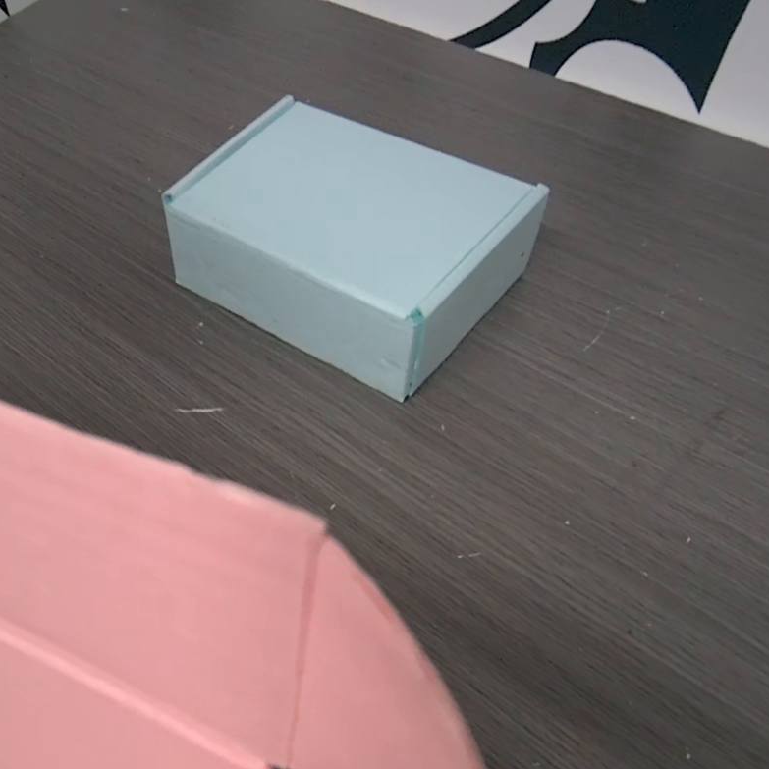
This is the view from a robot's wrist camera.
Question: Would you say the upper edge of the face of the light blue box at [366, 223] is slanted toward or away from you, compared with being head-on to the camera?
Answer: away

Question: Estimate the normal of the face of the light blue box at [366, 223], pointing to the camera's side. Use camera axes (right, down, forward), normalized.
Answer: x=0.04, y=-0.71, z=-0.70

